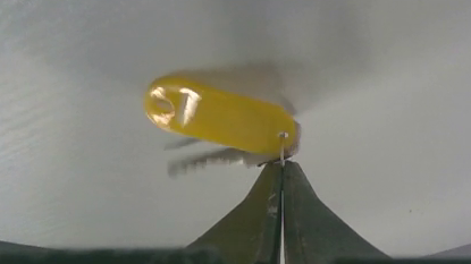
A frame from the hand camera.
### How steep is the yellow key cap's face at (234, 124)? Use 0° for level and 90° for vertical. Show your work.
Normal (right, down, forward): [0.20, 0.67, -0.72]
Up: [0.13, 0.87, -0.47]
Result: 19°

